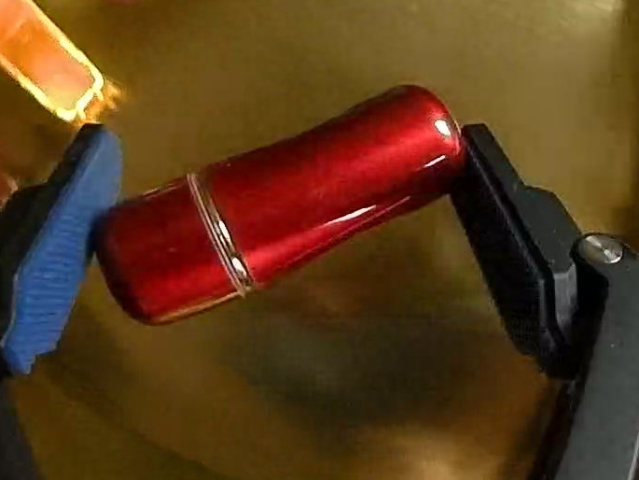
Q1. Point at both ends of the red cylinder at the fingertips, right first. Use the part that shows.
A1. (x=453, y=119) and (x=106, y=280)

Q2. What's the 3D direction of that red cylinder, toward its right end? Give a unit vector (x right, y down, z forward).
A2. x=0.89, y=-0.45, z=0.10

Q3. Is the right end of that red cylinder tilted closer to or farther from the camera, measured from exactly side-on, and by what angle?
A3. 5° farther from the camera

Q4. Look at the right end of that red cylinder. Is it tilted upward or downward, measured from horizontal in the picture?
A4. upward

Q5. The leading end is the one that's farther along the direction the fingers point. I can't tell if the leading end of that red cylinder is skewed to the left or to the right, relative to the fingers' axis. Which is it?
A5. to the right

